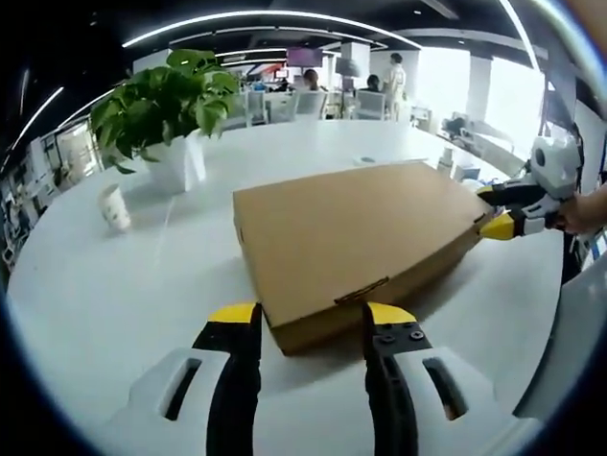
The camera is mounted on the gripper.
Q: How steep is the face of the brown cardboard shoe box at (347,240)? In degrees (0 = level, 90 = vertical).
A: 1°
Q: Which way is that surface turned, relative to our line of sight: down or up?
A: up
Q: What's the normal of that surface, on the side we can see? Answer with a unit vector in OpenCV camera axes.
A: (-0.01, -0.74, -0.67)
